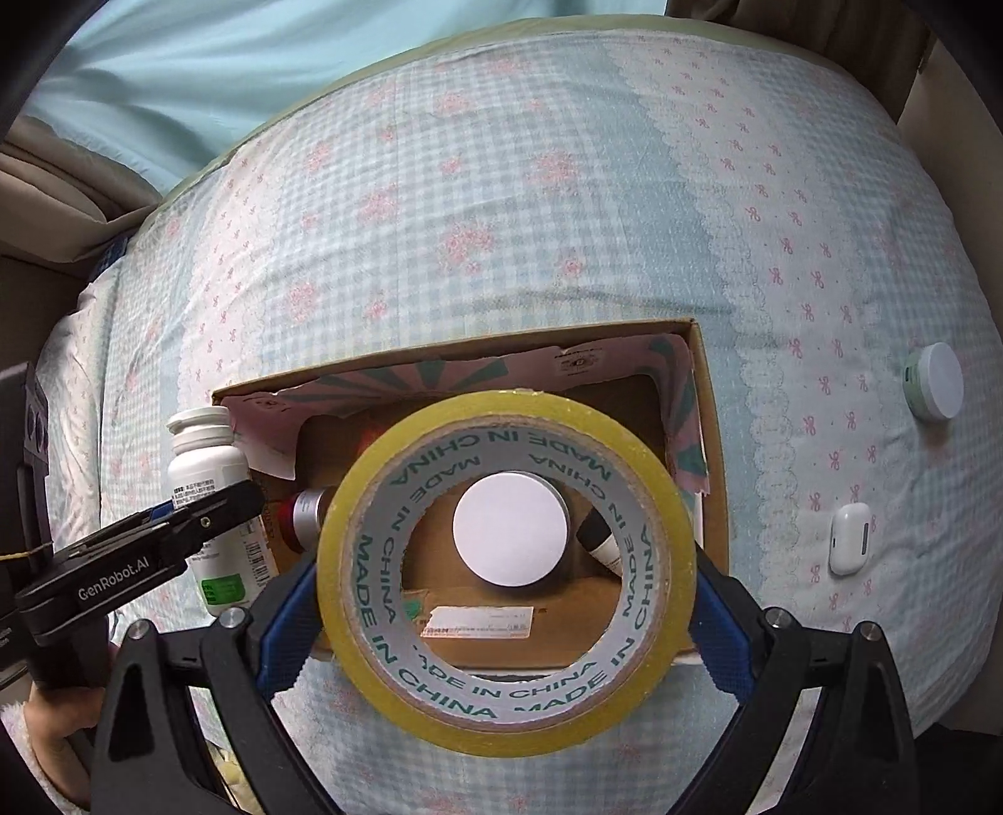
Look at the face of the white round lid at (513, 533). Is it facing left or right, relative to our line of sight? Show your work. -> Normal (right, down, forward): x=-0.23, y=-0.12, z=-0.97
Result: left
